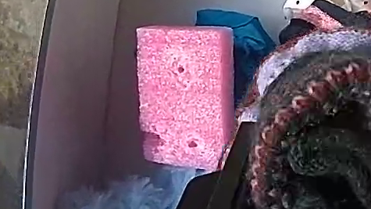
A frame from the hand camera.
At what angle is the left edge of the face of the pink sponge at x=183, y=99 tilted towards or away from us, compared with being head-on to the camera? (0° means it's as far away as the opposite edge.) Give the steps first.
Normal (right, down, forward): (-0.40, 0.20, -0.89)
Result: away from us by 24 degrees

